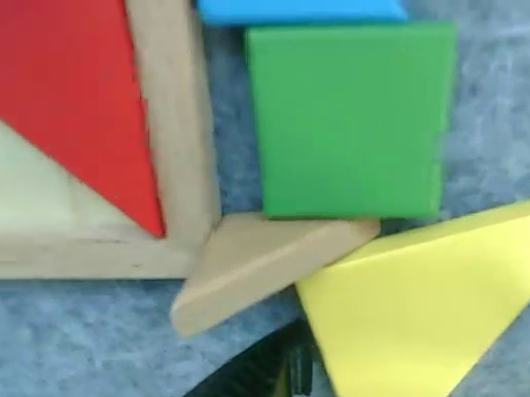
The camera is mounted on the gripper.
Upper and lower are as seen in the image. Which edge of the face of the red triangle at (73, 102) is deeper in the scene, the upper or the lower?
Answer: the lower edge
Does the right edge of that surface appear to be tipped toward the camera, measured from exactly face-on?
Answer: yes
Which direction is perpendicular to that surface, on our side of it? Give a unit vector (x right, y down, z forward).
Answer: [-0.11, 0.36, -0.93]
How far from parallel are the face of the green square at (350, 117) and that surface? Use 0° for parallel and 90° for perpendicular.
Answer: 4 degrees
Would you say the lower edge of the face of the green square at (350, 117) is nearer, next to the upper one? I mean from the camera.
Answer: no
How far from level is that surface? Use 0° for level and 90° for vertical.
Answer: 2 degrees
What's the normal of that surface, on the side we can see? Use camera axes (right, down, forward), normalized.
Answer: [-0.17, 0.37, -0.91]
